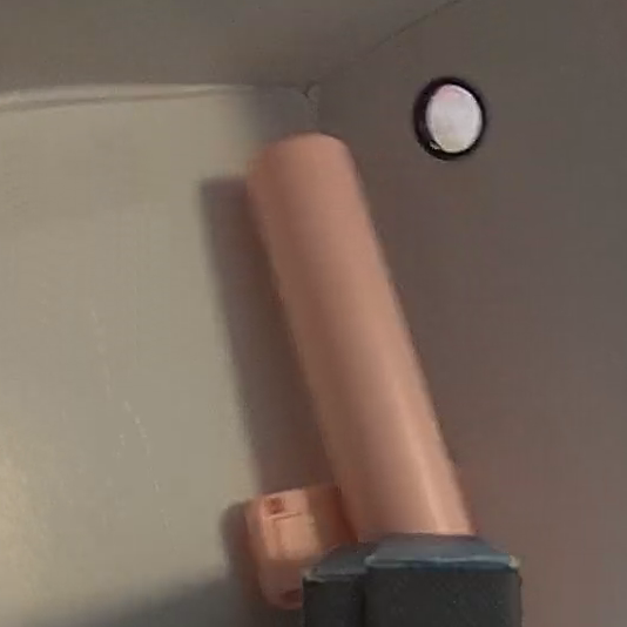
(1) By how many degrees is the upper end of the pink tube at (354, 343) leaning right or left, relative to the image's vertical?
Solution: 17° left
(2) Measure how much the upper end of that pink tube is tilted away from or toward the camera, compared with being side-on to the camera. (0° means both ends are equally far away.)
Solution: 5° away from the camera
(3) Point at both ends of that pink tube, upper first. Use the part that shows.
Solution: (290, 137) and (419, 551)
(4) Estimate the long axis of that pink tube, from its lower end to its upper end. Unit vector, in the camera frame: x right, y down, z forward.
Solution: [-0.30, -0.95, 0.12]
